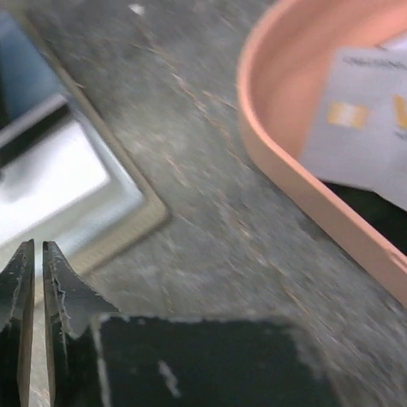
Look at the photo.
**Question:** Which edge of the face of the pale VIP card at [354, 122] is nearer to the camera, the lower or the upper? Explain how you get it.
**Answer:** Normal (right, down, forward): (-0.03, -0.18, -0.98)
Result: the lower edge

